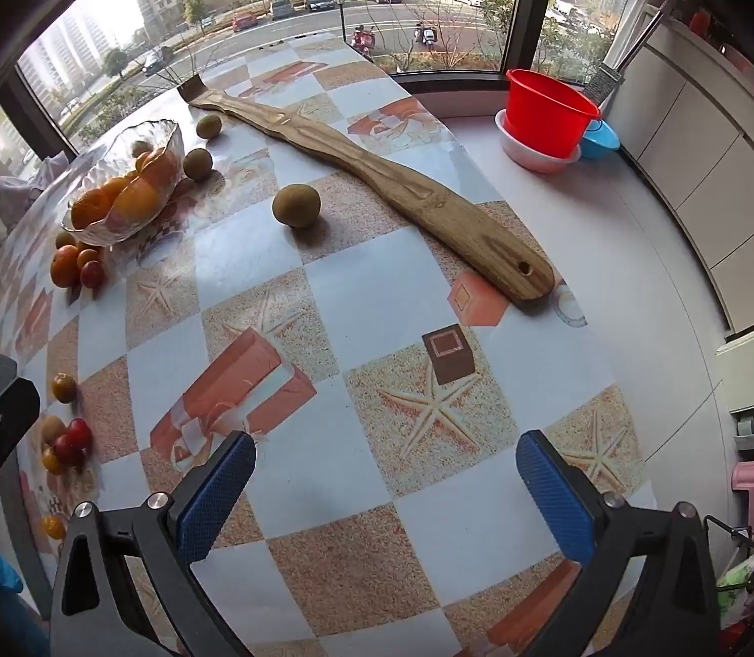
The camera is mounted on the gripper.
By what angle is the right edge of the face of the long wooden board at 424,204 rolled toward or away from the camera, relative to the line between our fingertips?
2° toward the camera
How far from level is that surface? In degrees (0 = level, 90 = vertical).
1°
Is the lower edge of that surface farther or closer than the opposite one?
closer
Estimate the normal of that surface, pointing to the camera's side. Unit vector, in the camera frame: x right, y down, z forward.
x=-0.05, y=-0.34, z=-0.94
